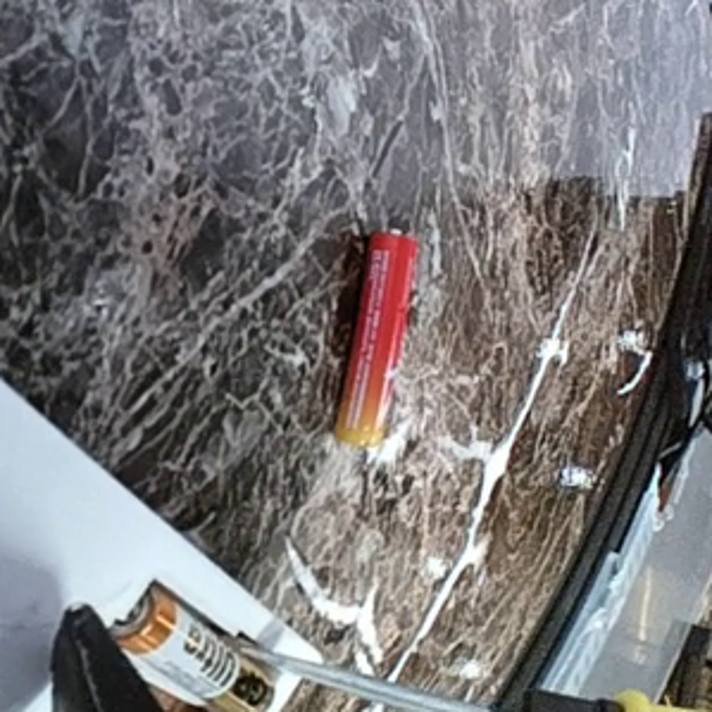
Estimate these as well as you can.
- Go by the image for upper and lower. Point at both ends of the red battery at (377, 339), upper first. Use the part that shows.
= (395, 233) and (355, 445)
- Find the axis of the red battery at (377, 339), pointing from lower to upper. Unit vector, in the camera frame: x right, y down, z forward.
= [0.19, -0.98, -0.01]
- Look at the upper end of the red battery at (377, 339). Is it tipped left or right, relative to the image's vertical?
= Right.
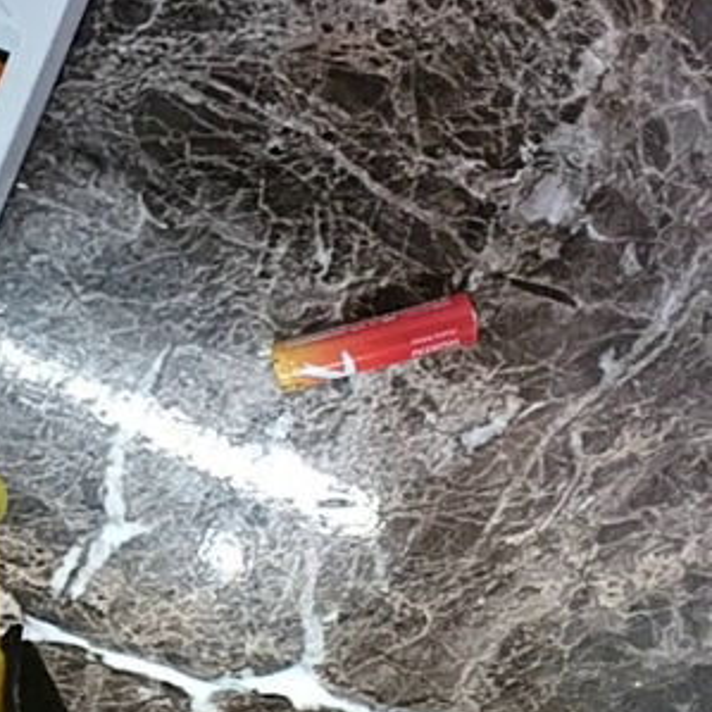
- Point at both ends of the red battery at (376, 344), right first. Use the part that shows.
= (476, 315) and (275, 370)
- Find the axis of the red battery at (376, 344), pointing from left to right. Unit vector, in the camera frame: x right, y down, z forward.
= [0.97, -0.24, 0.06]
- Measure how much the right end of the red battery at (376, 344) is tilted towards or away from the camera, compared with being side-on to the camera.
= Away from the camera by 5 degrees.
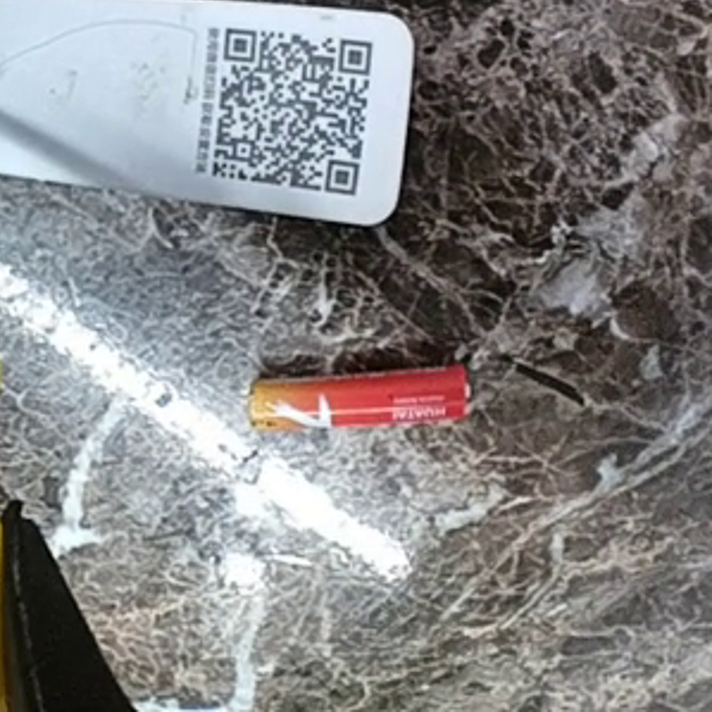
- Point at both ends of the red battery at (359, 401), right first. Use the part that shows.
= (468, 393) and (251, 406)
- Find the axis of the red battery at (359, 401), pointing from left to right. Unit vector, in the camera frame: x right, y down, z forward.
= [1.00, -0.04, -0.01]
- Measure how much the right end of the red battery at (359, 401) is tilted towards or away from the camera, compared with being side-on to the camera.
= Towards the camera by 1 degree.
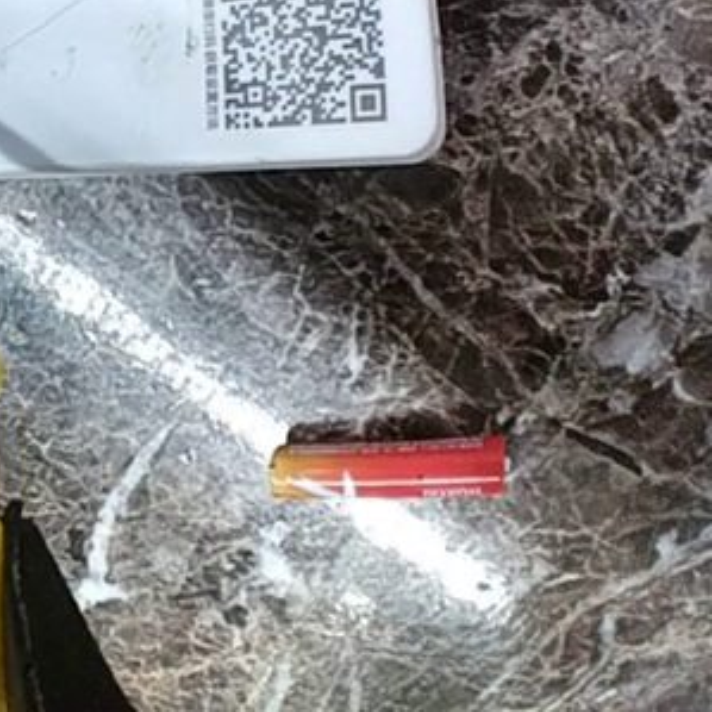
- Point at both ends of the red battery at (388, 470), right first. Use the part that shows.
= (505, 468) and (271, 468)
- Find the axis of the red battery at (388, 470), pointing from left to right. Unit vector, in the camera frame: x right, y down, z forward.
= [0.99, -0.01, -0.16]
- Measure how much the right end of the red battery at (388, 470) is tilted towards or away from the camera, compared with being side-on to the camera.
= Towards the camera by 7 degrees.
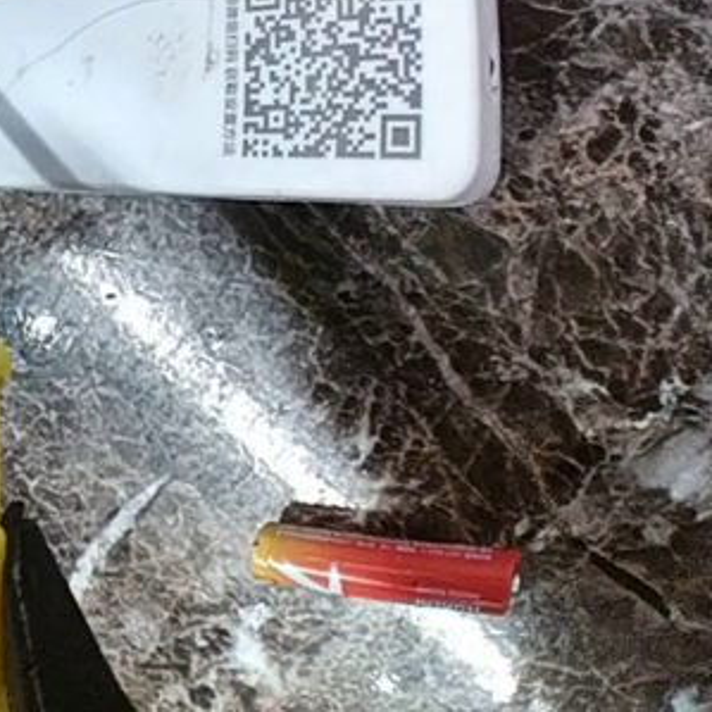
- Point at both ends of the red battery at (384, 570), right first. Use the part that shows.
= (517, 585) and (252, 548)
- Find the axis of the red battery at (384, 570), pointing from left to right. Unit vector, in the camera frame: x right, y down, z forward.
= [0.96, 0.06, -0.28]
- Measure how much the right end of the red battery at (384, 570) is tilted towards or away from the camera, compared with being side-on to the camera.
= Towards the camera by 12 degrees.
